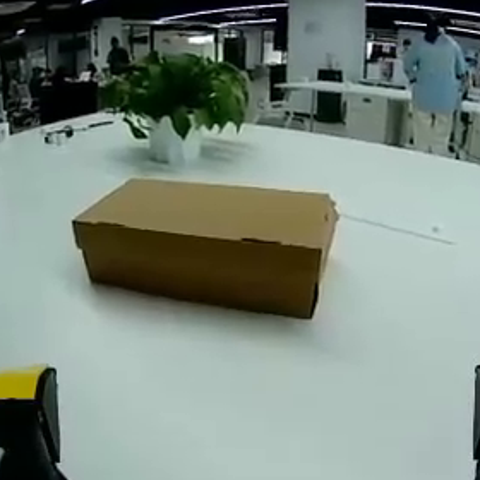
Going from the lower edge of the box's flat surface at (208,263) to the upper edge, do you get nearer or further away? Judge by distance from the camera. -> Nearer
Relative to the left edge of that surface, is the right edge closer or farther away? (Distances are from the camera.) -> Closer
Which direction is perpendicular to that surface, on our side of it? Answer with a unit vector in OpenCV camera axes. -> [-0.26, 0.50, -0.83]
